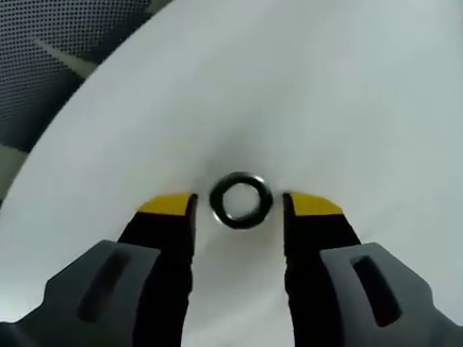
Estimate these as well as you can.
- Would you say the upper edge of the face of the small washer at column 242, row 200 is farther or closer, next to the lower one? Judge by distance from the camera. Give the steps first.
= Normal (right, down, forward): (-0.02, 0.09, -1.00)
Result: closer
